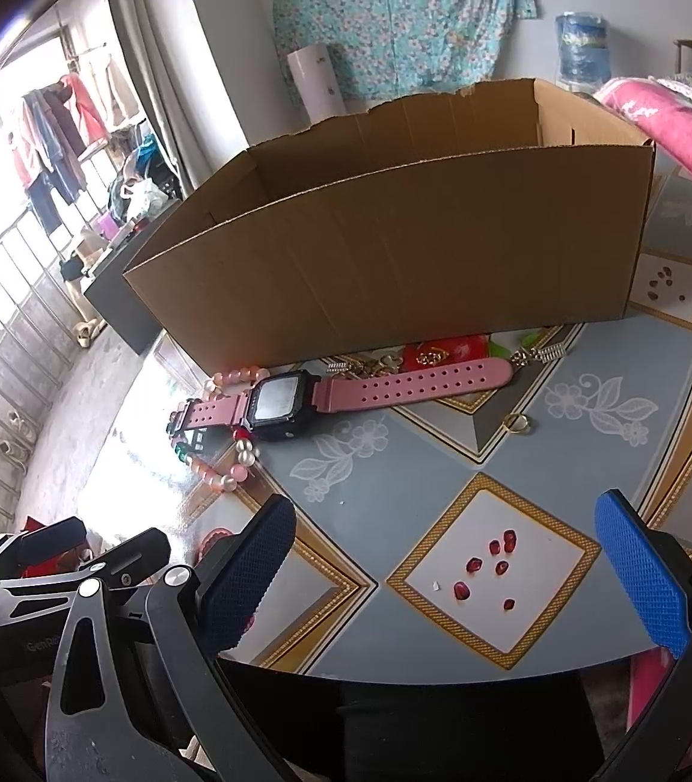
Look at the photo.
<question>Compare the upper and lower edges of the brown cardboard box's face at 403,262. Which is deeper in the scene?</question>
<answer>Lower.</answer>
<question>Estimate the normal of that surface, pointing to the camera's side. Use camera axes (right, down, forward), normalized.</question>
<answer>[-0.15, 0.81, -0.57]</answer>
